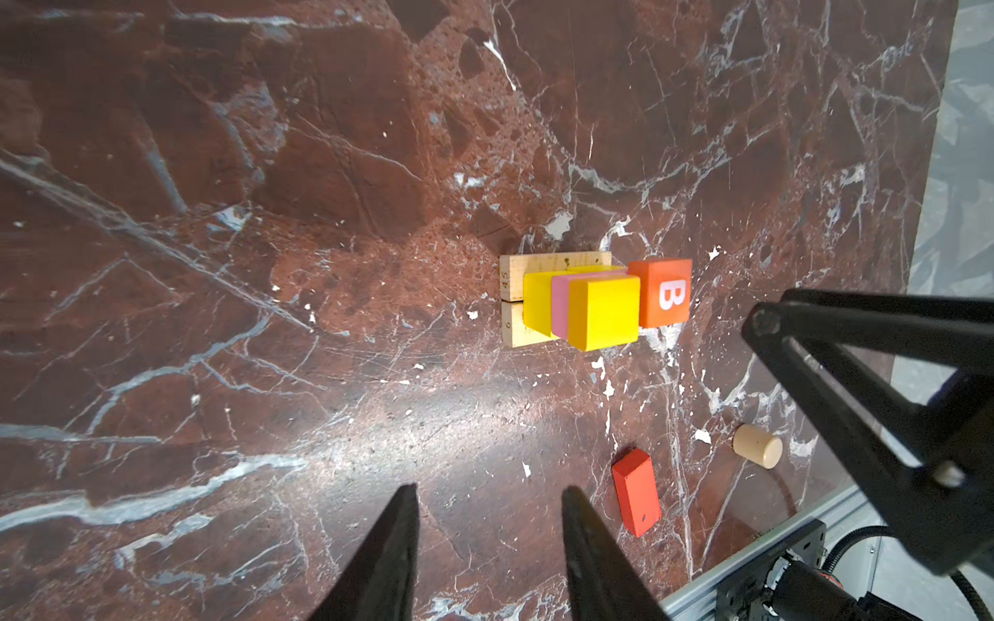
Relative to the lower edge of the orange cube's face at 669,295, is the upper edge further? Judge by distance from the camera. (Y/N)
N
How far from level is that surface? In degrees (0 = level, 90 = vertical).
1 deg
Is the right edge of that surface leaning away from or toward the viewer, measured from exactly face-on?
away
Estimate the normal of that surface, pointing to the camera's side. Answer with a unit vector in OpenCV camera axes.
x=0.41, y=0.15, z=-0.90
